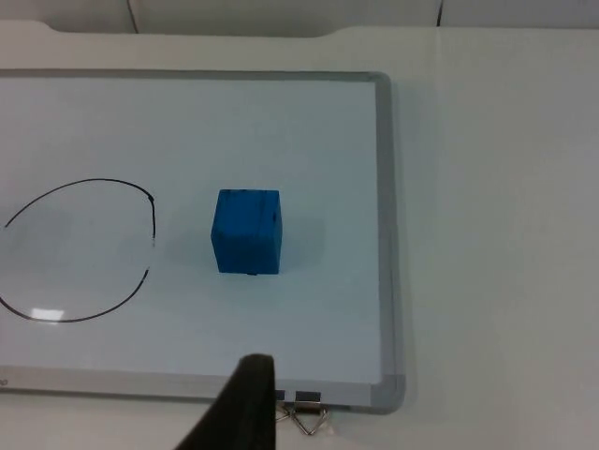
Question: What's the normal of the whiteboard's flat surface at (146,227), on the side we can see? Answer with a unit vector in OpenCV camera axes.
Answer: [-0.05, -0.66, -0.75]

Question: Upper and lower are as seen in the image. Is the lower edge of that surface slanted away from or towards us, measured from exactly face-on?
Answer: towards us

